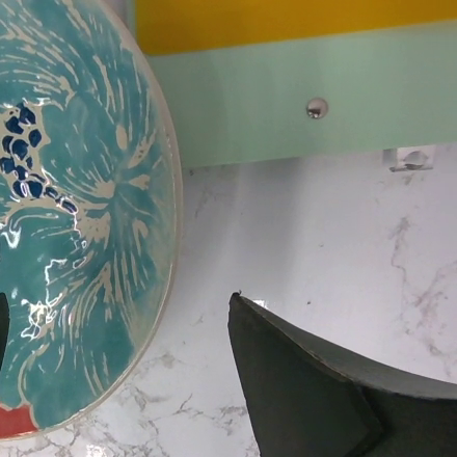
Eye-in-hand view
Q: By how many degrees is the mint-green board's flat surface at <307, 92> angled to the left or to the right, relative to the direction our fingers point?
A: left by 16 degrees
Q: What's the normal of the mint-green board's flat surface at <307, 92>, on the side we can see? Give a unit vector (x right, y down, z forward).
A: x=0.04, y=0.12, z=-0.99
